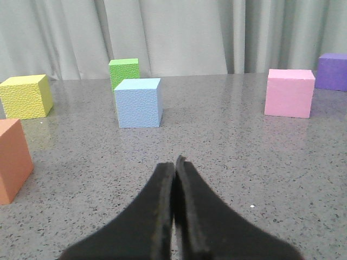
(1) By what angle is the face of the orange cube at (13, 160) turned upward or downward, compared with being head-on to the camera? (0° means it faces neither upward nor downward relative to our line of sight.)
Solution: 6 degrees up
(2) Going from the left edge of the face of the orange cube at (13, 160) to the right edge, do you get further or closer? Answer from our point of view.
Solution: Further
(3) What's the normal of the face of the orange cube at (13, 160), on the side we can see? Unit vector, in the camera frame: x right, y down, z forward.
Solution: (0.99, -0.08, 0.07)
